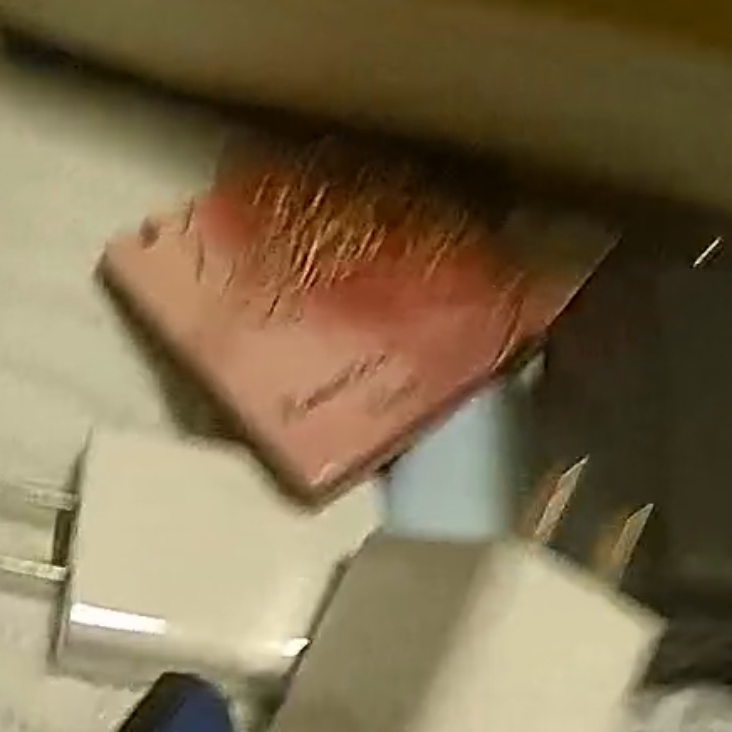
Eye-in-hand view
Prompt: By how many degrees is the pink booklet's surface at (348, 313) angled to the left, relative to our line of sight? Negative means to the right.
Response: -6

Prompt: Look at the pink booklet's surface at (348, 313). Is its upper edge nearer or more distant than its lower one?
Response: More distant

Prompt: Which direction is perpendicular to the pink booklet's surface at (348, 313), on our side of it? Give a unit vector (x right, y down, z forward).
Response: [0.09, -0.60, -0.80]

